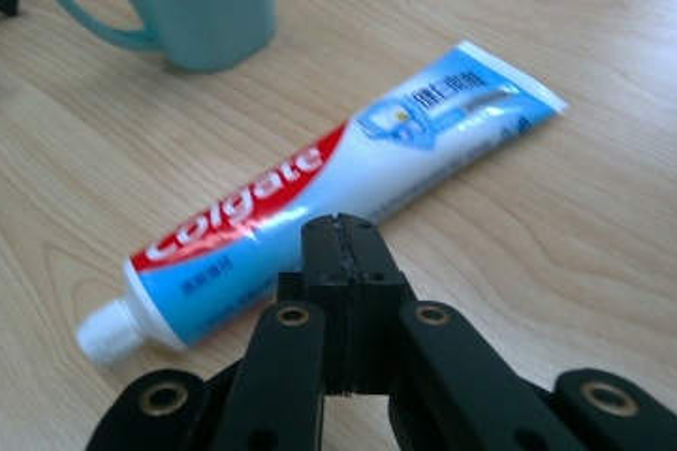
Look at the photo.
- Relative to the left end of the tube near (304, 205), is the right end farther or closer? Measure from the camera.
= Farther
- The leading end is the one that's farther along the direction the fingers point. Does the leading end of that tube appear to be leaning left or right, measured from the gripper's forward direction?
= Right
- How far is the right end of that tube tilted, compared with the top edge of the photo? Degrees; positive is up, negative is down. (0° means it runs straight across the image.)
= 32
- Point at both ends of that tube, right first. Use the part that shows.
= (538, 57) and (81, 348)
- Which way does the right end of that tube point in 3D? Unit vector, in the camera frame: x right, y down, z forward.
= x=0.77, y=-0.52, z=0.37
